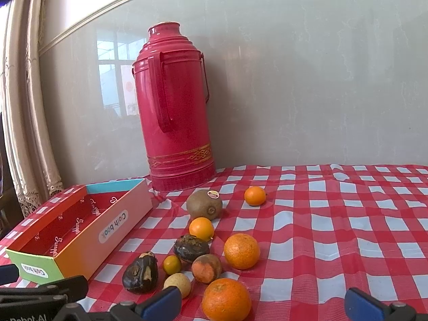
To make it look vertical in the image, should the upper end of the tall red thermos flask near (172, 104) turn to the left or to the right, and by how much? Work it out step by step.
Ends: upper (167, 22); lower (185, 189)
Result: Turn it right by 6 degrees.
